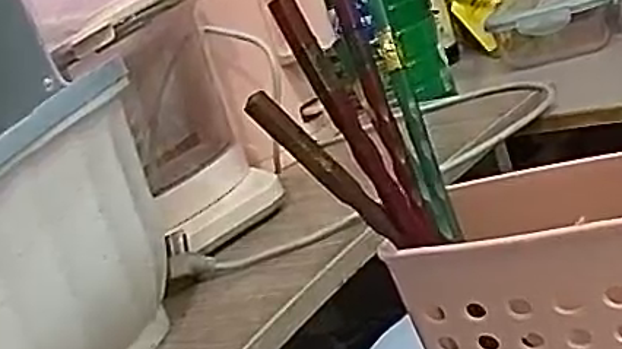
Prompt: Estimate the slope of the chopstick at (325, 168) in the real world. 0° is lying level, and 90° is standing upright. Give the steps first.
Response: Ends: right (402, 241); left (250, 96)
Axis, left to right (right, down, forward): [0.70, 0.63, 0.34]
Up: [-0.40, -0.89, -0.22]
Result: 66 degrees.

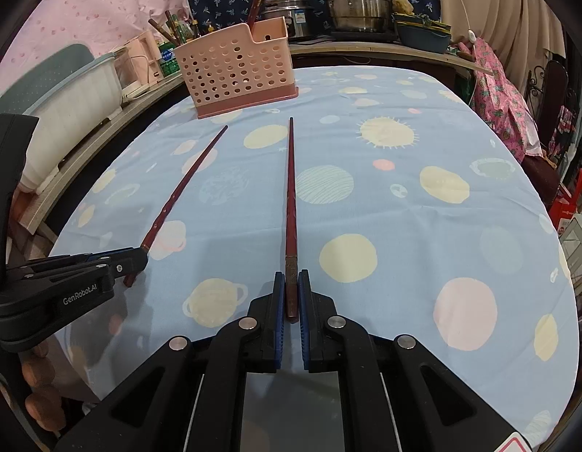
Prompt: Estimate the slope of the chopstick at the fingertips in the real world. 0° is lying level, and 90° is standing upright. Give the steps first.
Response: Ends: lower (291, 322); upper (291, 117)
Axis, upper to lower (right, down, forward): [0.00, 0.77, -0.64]
Up: [-0.18, -0.61, -0.77]
Result: 1 degree.

